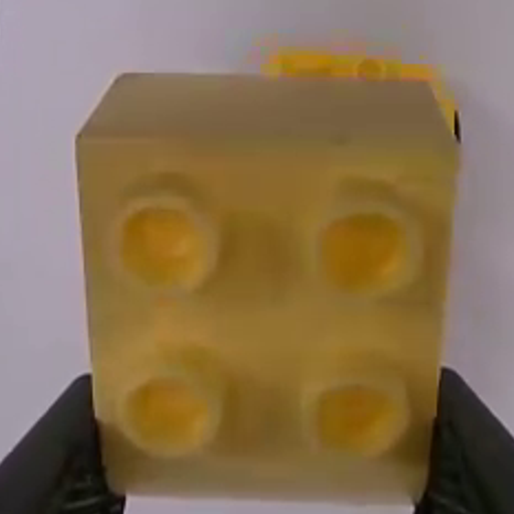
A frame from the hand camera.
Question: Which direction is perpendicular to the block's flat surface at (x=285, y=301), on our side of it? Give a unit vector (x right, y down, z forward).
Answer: x=-0.03, y=0.42, z=-0.91

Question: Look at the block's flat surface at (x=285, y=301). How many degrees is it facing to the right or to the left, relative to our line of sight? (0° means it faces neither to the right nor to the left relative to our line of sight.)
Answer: 0 deg

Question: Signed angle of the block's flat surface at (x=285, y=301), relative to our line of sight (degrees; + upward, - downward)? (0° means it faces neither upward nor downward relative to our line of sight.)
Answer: -28

